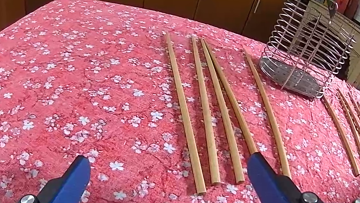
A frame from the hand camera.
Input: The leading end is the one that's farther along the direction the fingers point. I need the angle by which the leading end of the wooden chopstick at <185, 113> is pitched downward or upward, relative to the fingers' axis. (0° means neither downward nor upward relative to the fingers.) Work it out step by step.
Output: Ends: upper <166, 33>; lower <202, 194>
Axis, lower to upper (right, down, forward): x=-0.14, y=-0.69, z=0.71
Fingers: x=-0.06, y=-0.28, z=0.96
Result: Upward by 28 deg
